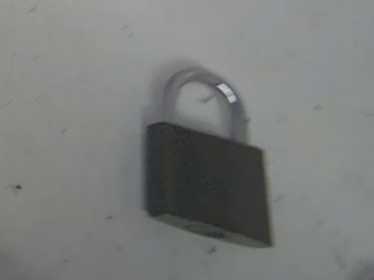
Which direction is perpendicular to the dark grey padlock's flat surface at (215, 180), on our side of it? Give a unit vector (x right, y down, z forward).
x=0.59, y=-0.27, z=-0.76

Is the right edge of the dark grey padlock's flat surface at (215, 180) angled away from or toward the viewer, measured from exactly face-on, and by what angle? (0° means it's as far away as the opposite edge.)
Away by 39°.

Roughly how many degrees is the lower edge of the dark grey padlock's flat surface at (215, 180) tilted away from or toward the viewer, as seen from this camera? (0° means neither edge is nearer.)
Toward by 17°.

